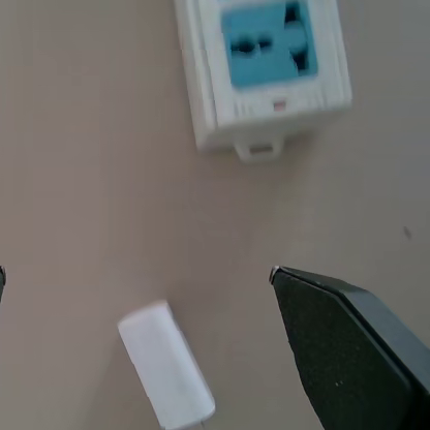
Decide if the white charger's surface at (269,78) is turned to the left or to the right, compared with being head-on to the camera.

right

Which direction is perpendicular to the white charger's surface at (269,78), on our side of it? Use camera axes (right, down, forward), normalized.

(0.11, -0.02, -0.99)

